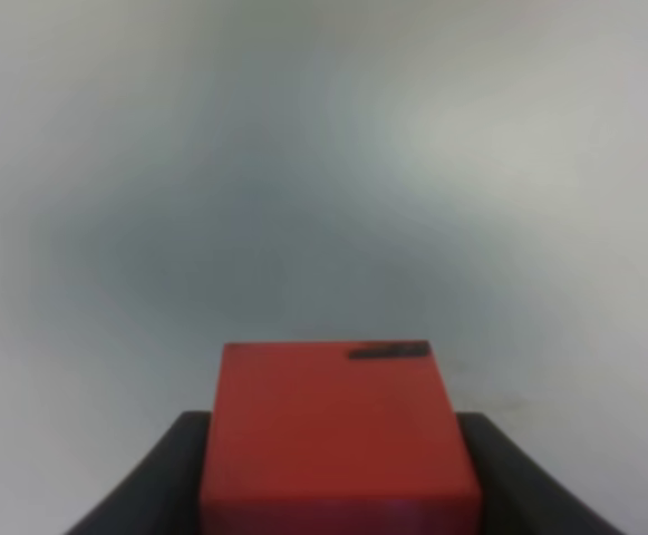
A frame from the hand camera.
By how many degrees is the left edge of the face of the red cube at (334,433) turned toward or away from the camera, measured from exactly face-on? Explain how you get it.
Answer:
Normal (right, down, forward): x=0.02, y=-0.90, z=-0.44
Result: 3 deg toward the camera
